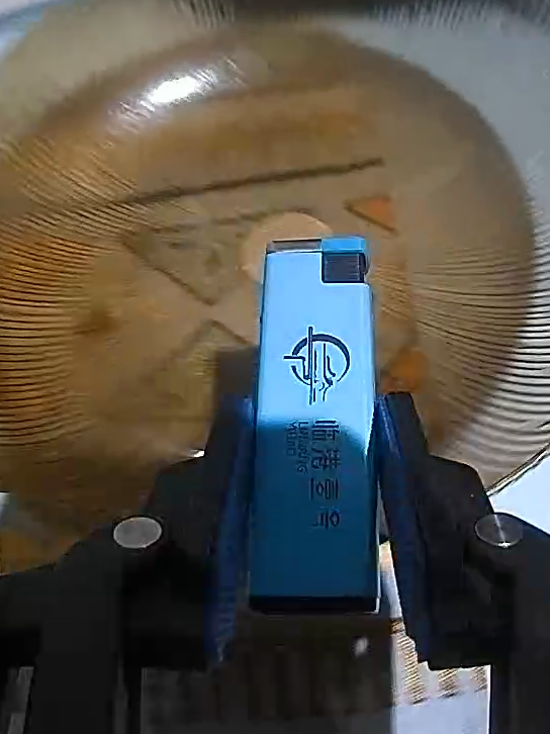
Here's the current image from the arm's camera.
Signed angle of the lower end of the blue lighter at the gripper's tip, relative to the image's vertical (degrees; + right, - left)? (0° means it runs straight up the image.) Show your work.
Ends: lower x=317, y=612; upper x=313, y=236
Result: 1
